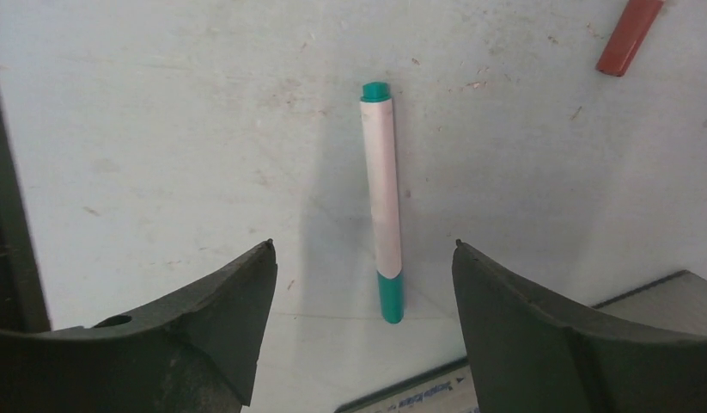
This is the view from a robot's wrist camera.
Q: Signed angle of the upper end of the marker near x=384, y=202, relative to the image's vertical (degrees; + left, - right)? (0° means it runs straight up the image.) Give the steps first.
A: Ends: upper x=375, y=82; lower x=393, y=323
Result: 4
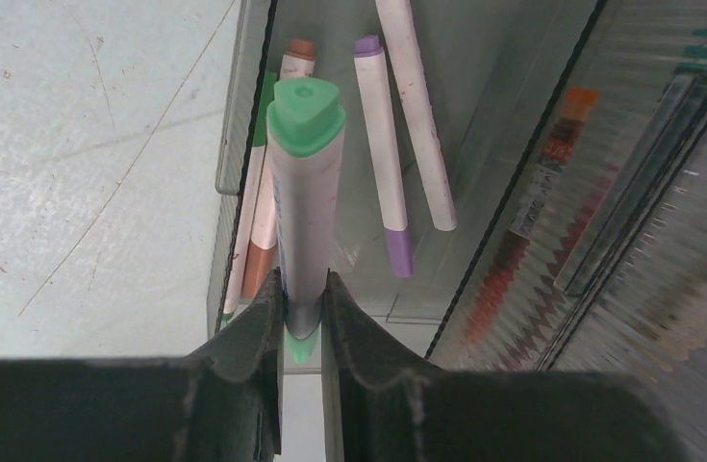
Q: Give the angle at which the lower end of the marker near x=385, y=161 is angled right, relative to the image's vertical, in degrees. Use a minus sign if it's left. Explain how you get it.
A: Ends: lower x=403, y=277; upper x=366, y=36
Result: 9
